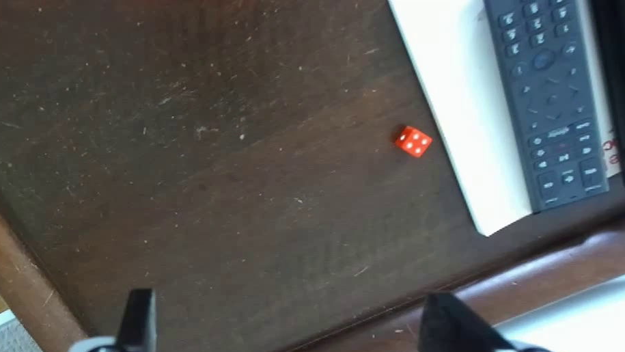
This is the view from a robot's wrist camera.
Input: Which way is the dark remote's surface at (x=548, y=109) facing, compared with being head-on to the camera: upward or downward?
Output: downward
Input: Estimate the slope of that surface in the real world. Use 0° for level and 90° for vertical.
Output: 14 degrees
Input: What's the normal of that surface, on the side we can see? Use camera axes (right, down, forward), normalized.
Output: x=-0.01, y=0.39, z=-0.92
